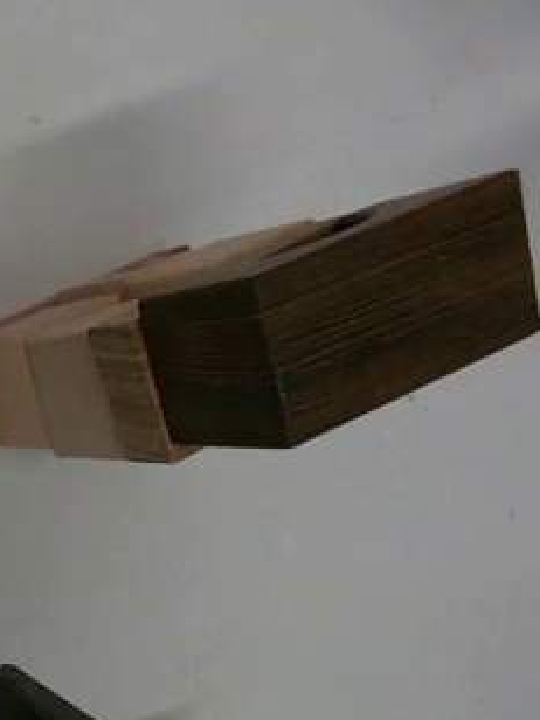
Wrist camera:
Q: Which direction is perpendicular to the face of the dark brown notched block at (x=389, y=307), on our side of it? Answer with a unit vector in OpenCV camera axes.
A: x=0.69, y=-0.02, z=-0.73
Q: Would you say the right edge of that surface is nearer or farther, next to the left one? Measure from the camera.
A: farther
